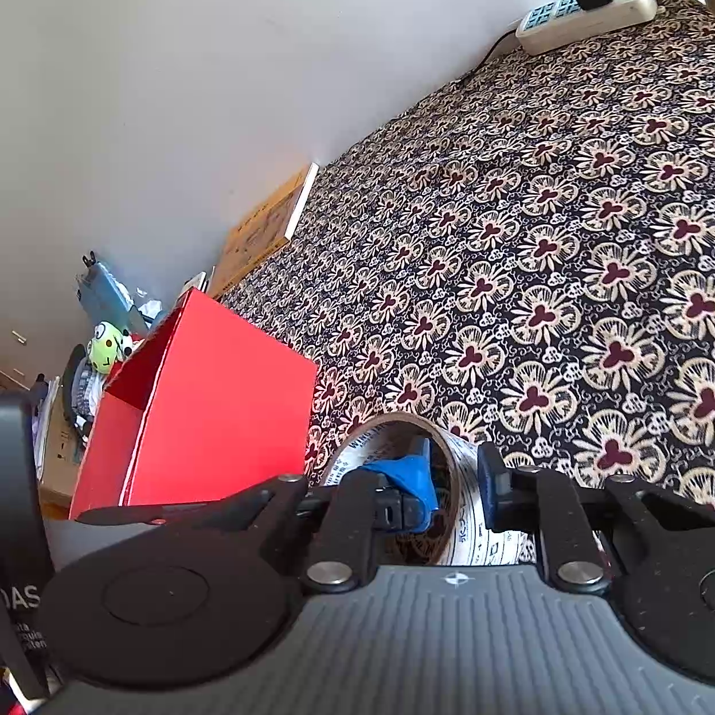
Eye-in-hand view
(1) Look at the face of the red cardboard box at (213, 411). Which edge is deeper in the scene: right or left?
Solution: right
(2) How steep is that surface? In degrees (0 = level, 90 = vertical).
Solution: 89 deg
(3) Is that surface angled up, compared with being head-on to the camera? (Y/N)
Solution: Y
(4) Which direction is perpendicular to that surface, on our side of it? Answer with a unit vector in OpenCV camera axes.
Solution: x=0.71, y=-0.32, z=-0.62
